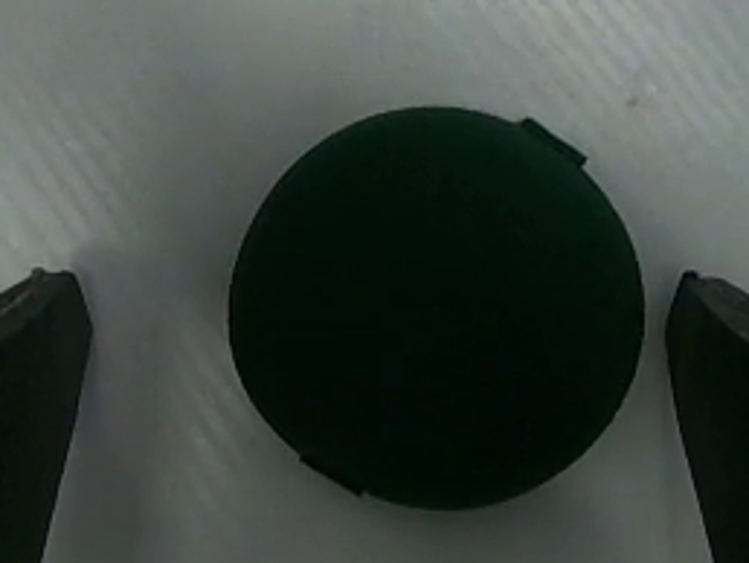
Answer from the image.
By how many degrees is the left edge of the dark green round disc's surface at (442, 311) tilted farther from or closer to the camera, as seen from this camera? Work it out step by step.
Normal (right, down, forward): [-0.06, 0.21, -0.98]
Result: 0 degrees
